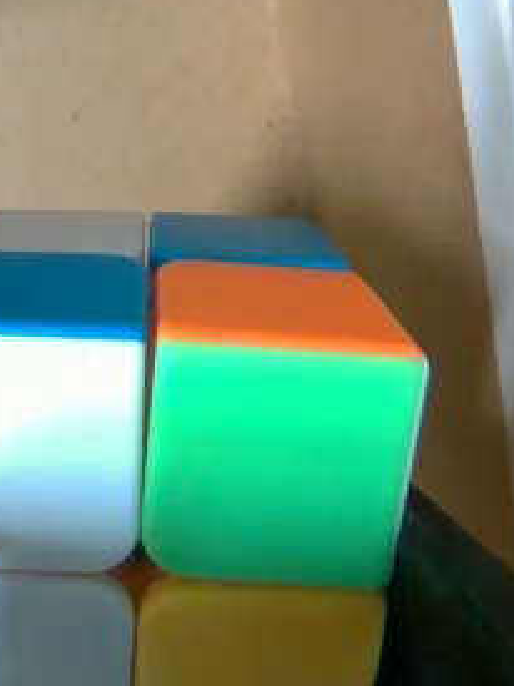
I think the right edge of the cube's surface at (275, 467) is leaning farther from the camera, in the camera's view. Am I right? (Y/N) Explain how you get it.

Normal (right, down, forward): [0.12, 0.38, -0.92]
Result: Y

